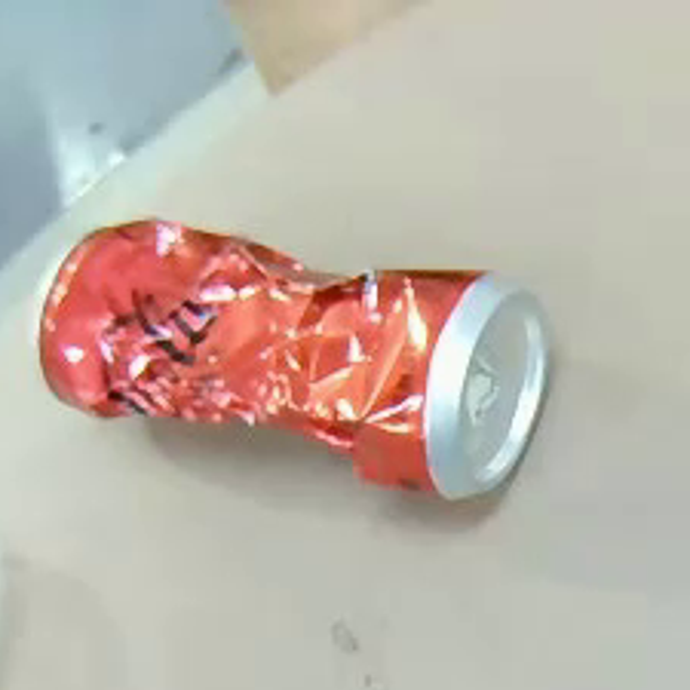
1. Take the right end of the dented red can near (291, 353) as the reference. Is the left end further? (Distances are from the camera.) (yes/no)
Yes.
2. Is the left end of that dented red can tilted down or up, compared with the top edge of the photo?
Up.
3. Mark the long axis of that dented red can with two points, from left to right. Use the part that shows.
(42, 296) and (539, 421)
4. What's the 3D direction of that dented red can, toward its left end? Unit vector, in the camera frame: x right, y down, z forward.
[-0.82, -0.22, 0.53]
